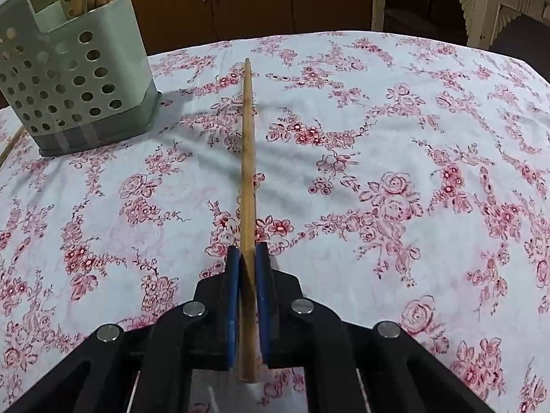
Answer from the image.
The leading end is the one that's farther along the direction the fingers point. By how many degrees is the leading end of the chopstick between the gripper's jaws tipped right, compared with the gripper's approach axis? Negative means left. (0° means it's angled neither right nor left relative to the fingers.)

0

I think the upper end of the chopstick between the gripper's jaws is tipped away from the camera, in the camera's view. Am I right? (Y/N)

Y

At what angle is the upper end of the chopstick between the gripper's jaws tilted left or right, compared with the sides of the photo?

0 degrees.

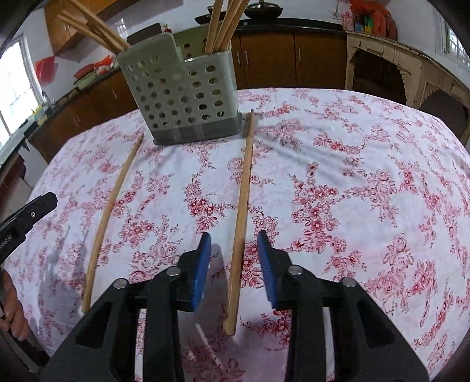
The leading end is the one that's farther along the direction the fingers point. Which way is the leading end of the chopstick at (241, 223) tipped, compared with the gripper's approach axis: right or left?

Right.

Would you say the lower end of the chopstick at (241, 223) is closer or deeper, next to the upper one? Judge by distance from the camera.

Closer.

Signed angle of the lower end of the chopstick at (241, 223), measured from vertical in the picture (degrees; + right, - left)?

-6

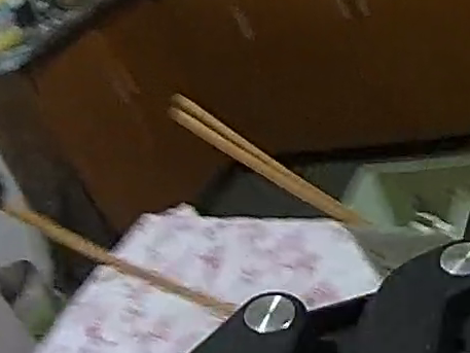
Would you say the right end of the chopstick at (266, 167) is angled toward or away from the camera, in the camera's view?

Away.

